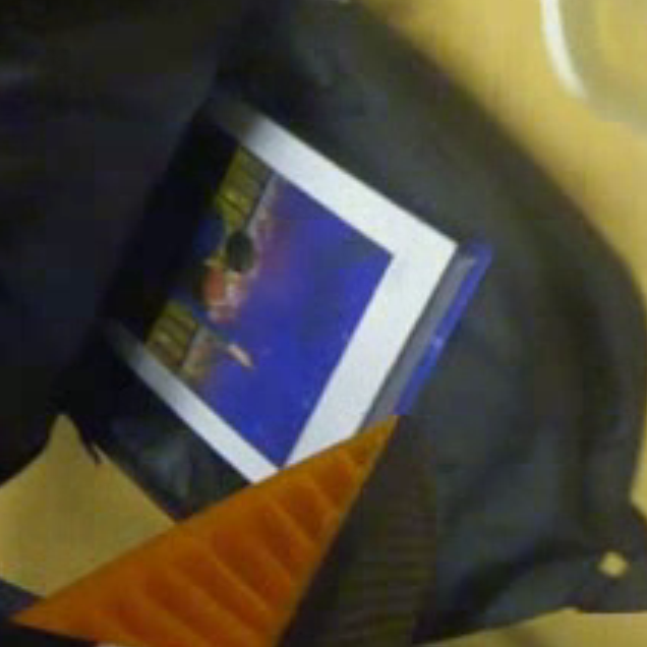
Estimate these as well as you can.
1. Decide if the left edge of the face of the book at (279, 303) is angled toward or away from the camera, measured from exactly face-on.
Away
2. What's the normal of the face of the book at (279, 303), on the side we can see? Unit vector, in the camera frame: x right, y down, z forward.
x=-0.64, y=0.02, z=-0.77
